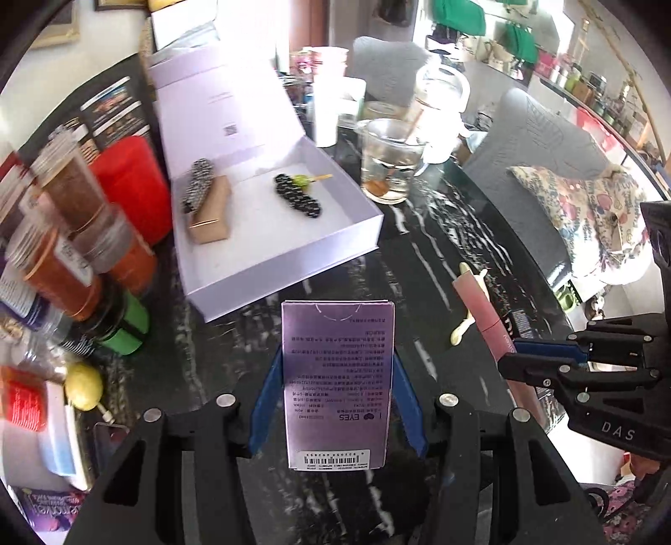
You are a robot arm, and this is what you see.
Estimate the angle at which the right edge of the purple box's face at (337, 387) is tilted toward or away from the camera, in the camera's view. 2 deg away
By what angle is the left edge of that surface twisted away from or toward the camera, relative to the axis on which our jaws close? 1 deg toward
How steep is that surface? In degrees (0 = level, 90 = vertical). 27 deg
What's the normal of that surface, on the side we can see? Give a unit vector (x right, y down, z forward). [0.03, -0.10, -0.99]
